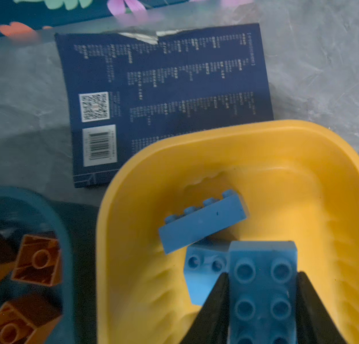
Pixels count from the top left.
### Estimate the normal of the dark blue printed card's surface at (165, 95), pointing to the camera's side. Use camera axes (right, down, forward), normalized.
(-0.39, -0.14, -0.91)

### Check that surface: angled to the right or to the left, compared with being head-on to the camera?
left

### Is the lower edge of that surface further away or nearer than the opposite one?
nearer

